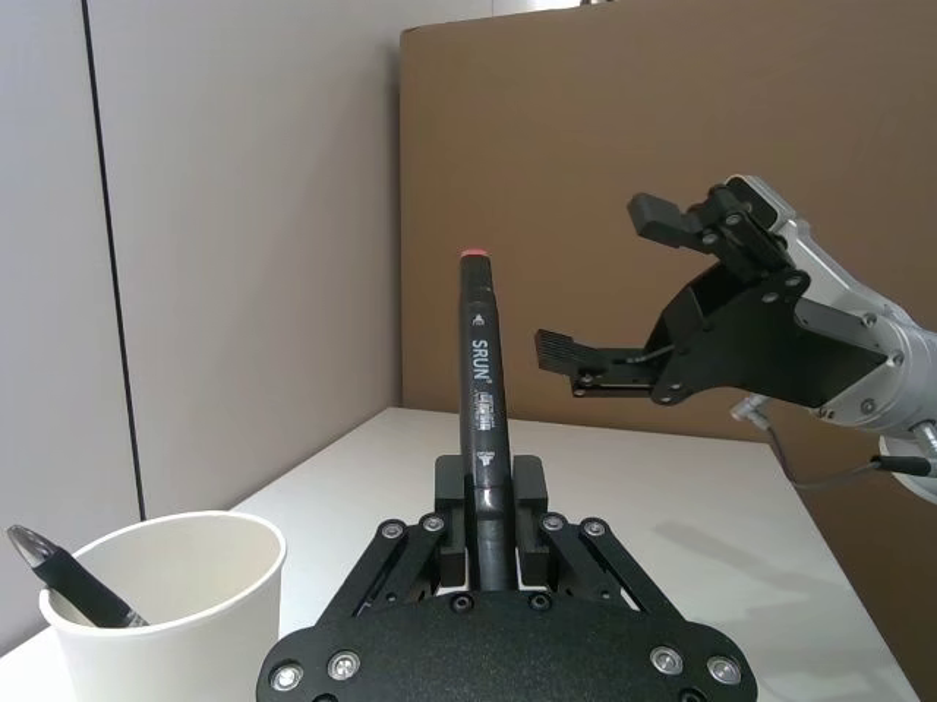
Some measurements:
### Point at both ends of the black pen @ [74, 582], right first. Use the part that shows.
[137, 633] and [8, 528]

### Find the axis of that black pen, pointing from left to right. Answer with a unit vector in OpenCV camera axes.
[0.46, 0.79, 0.42]

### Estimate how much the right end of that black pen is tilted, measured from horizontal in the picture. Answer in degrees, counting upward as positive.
-39

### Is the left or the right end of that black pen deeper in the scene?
Right

